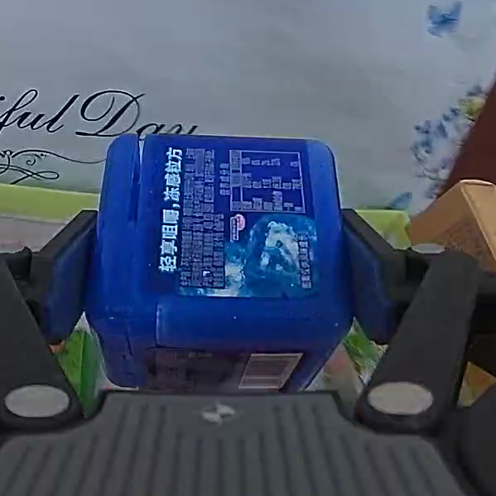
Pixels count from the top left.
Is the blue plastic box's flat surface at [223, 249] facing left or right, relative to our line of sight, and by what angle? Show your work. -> Normal (right, down, forward): [0.03, -0.24, -0.97]
Result: 0 deg
